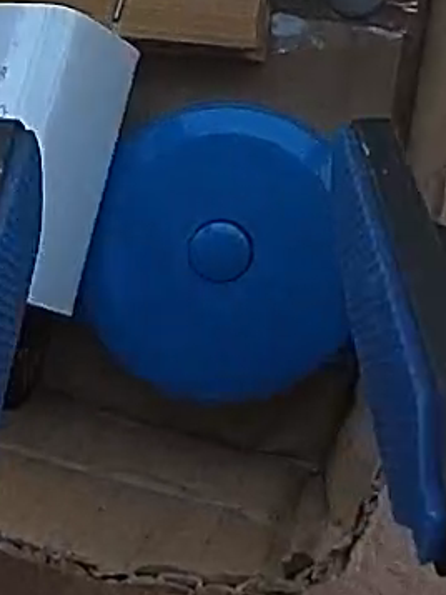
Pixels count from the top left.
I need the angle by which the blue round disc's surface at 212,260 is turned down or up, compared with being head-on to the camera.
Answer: 0°
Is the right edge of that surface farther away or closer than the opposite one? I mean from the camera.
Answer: closer
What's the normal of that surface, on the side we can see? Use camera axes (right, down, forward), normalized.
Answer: [-0.13, 0.03, -0.99]
